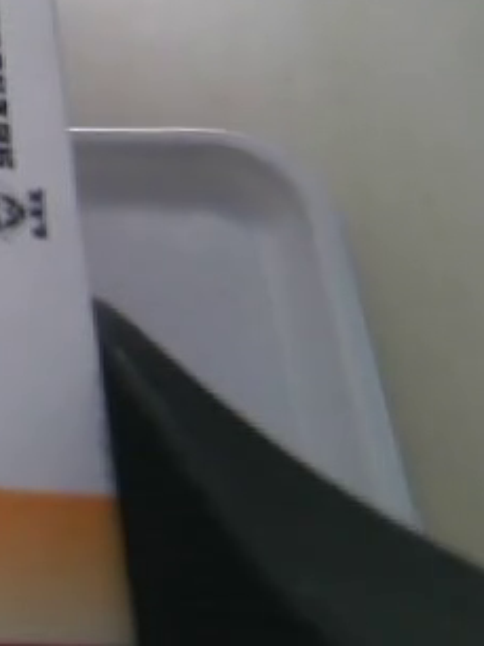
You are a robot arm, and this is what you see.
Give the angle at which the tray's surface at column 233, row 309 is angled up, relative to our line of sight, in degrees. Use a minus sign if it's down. 26
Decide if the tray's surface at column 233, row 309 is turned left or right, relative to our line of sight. right
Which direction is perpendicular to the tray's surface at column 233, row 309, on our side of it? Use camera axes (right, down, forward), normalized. x=0.17, y=-0.42, z=-0.89
